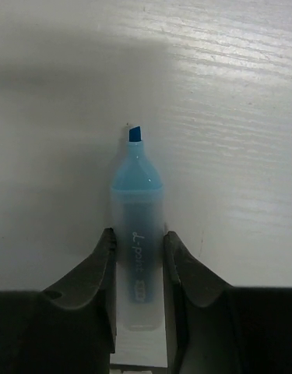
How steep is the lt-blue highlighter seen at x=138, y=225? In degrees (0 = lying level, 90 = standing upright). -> 6°
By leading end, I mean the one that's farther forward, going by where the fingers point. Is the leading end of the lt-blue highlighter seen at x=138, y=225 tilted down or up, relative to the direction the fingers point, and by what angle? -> 57° up
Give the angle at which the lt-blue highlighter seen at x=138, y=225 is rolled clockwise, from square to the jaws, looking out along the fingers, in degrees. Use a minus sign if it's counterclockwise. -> -1
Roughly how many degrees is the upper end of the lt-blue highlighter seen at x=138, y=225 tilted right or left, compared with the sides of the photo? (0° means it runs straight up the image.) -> 2° left
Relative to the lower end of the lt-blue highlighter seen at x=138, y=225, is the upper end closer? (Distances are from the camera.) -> Yes
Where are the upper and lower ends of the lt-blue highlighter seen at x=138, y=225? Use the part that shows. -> x=135, y=126 and x=141, y=330
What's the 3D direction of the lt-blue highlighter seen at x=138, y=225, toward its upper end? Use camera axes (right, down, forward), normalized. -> x=-0.02, y=-0.97, z=-0.25
